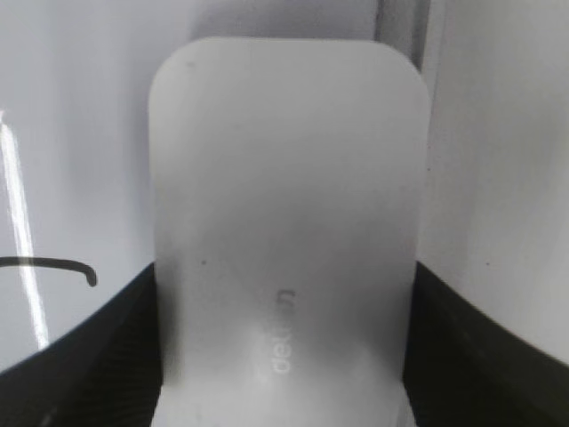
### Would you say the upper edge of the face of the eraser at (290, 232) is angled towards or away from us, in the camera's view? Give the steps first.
Normal (right, down, forward): (0.00, 0.23, -0.97)
Result: towards

